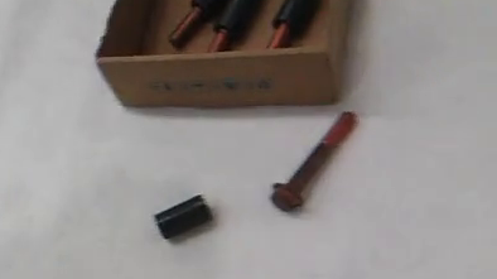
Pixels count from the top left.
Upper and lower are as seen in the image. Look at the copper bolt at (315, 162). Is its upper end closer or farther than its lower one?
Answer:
Farther
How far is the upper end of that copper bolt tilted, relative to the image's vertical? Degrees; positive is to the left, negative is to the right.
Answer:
-38
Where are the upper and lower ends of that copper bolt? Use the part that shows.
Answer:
(353, 113) and (278, 208)
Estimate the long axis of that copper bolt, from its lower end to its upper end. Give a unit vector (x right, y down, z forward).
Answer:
(0.54, -0.67, 0.51)
